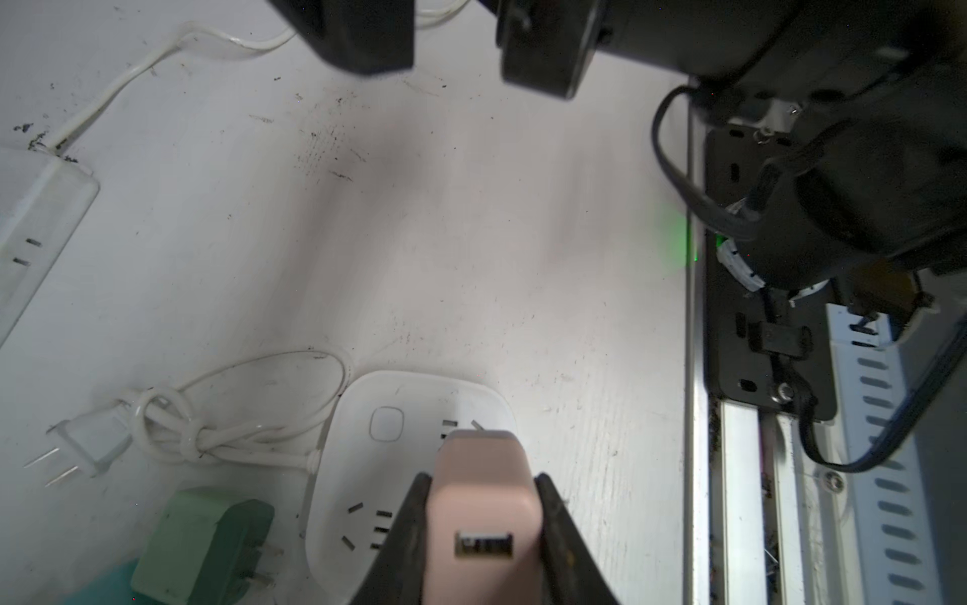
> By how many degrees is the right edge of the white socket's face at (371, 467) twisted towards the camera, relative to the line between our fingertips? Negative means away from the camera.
1
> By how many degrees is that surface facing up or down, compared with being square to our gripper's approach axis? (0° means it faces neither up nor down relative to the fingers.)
up by 44 deg
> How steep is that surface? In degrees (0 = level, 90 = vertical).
2 deg
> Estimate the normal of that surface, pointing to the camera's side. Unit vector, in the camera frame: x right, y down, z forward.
x=-0.01, y=-0.28, z=-0.96
